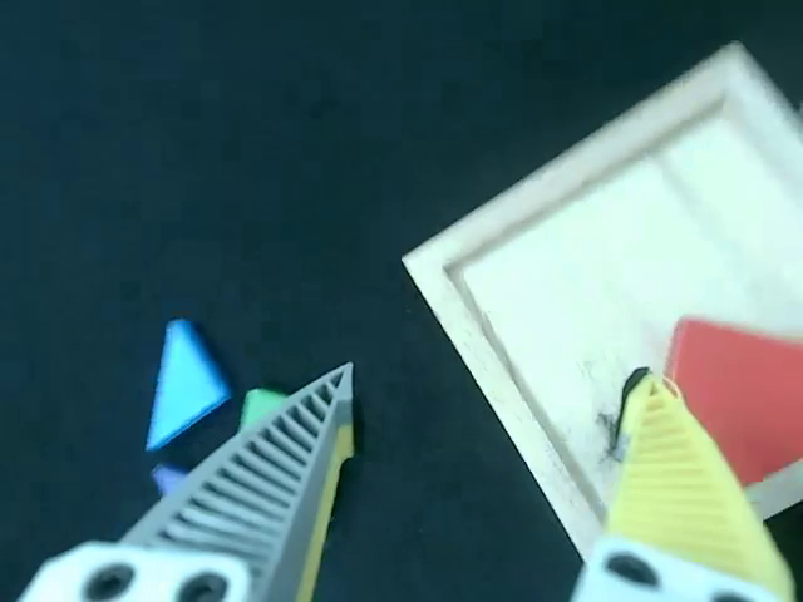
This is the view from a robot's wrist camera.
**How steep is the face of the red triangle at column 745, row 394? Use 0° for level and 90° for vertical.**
3°

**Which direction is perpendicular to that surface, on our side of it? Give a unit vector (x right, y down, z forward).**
[-0.16, -0.10, -0.98]

